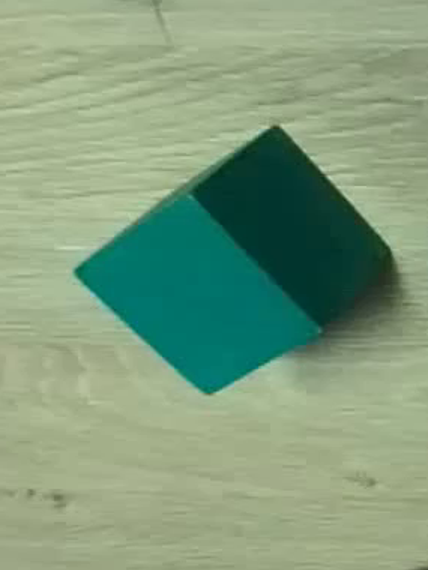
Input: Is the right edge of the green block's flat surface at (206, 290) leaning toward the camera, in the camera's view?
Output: yes
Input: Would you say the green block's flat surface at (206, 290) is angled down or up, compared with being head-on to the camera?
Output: down
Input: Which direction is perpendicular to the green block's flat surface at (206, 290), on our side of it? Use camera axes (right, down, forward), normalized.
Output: (-0.46, 0.48, -0.75)
